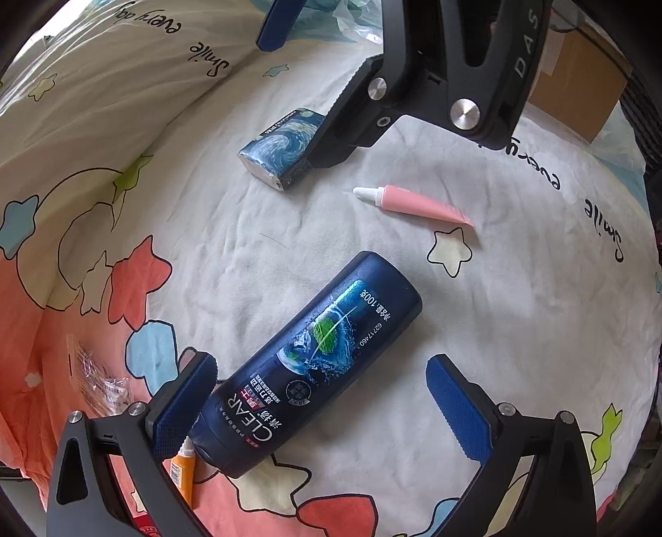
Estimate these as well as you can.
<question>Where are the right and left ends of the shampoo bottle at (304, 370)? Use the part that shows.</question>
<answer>(400, 273) and (202, 457)</answer>
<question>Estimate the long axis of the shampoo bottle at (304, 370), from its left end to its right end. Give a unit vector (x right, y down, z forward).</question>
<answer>[0.71, -0.69, 0.15]</answer>
